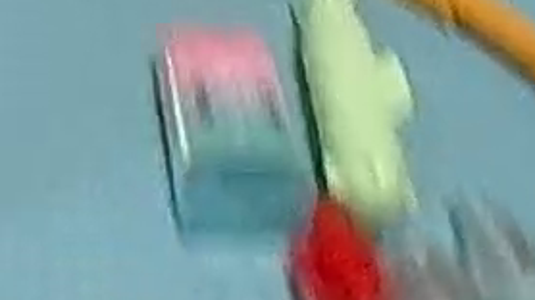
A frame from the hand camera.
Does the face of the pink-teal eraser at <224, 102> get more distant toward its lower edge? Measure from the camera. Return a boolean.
False

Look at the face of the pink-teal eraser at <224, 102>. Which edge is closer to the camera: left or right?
The left edge.

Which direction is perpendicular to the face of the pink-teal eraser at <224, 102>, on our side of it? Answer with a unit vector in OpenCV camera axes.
[0.18, -0.78, -0.60]

